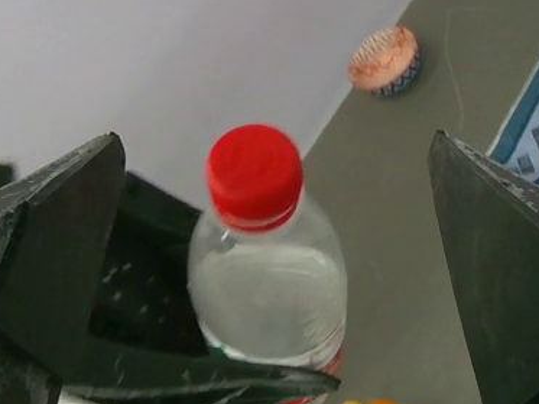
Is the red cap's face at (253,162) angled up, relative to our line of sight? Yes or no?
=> yes
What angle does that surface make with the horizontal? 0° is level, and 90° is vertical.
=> 38°
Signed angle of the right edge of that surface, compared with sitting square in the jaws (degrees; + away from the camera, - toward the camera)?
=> -3
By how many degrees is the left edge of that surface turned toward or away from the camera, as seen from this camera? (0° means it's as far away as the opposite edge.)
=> away by 6°
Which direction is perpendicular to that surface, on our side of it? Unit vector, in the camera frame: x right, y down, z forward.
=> (-0.07, -0.42, -0.91)
